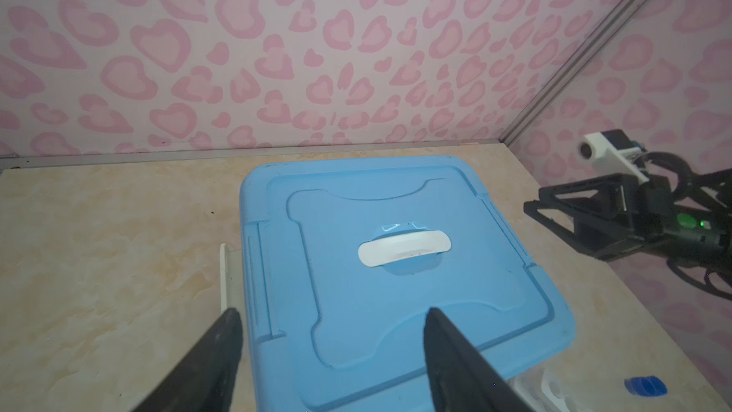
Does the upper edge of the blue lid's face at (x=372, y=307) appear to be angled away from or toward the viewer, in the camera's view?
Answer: Away.
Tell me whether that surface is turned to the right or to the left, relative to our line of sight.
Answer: Right.
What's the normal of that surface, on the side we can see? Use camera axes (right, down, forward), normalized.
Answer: (0.34, -0.56, -0.76)
